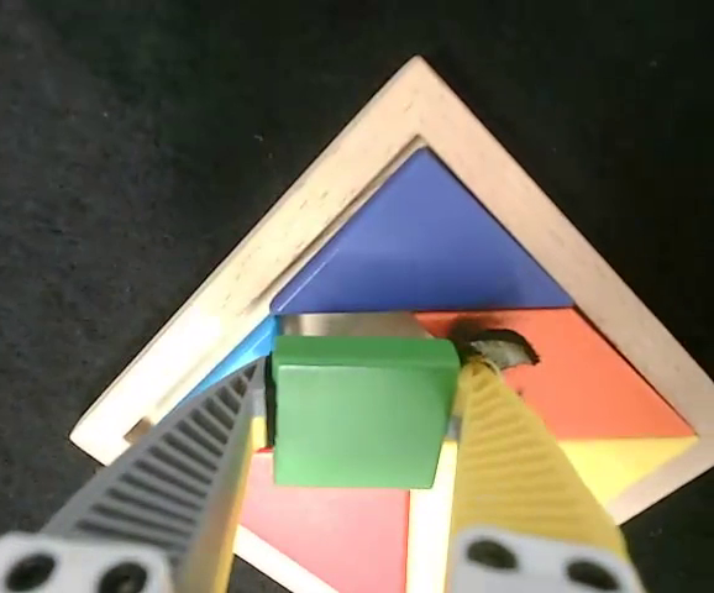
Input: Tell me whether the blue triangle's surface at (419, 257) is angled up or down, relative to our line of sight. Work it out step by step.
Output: Normal (right, down, forward): [0.05, 0.45, -0.89]
Result: Down
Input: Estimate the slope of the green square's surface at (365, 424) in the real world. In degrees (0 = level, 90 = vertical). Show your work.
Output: Normal (right, down, forward): [0.07, 0.44, -0.90]
Up: [0.04, 0.45, -0.89]
Result: 2°
